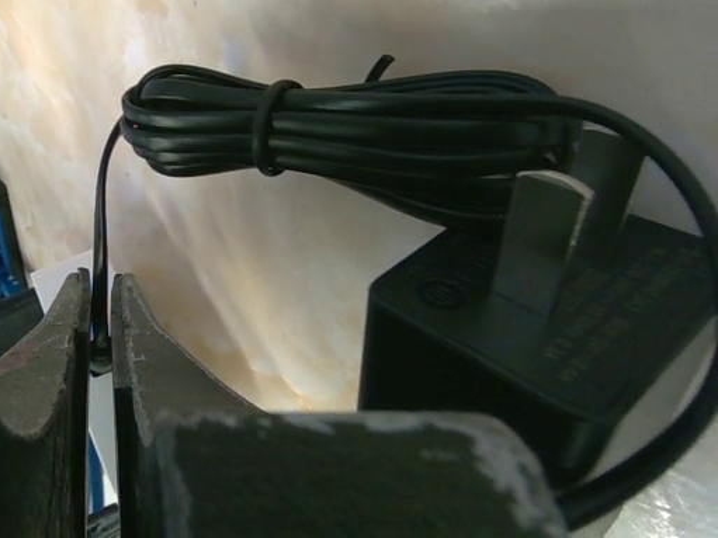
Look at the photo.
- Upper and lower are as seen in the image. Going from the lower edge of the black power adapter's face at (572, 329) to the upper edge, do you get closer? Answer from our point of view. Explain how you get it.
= Normal (right, down, forward): (0.01, -0.69, -0.72)
Result: no
